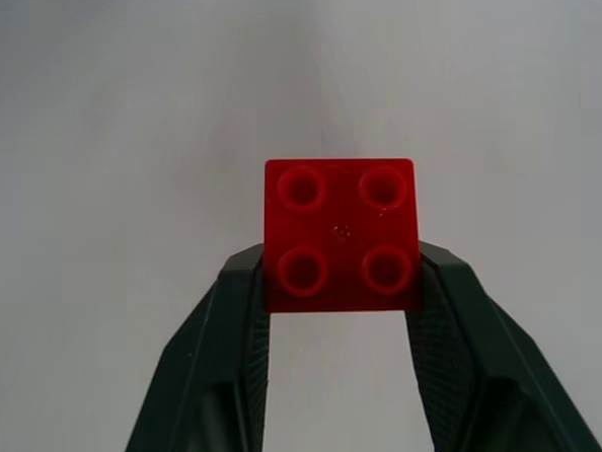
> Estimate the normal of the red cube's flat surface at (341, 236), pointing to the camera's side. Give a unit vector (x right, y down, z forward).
x=-0.04, y=-0.05, z=-1.00
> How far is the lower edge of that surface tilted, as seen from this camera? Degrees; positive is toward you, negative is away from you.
2
